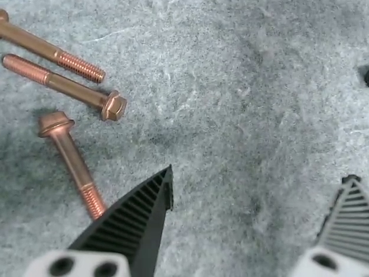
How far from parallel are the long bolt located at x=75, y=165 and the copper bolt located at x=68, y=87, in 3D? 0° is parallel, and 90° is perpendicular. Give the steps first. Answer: Ends: upper x=48, y=113; lower x=101, y=215
Axis, lower to upper (right, down, forward): x=-0.45, y=-0.89, z=-0.03
Other ends: right x=123, y=112; left x=3, y=58
Other axis, left to right: x=0.91, y=0.41, z=0.01
Result: 39 degrees
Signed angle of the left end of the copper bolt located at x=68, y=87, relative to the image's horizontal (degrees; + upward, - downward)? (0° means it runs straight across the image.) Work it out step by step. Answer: Ends: left x=3, y=58; right x=123, y=112
Result: 24
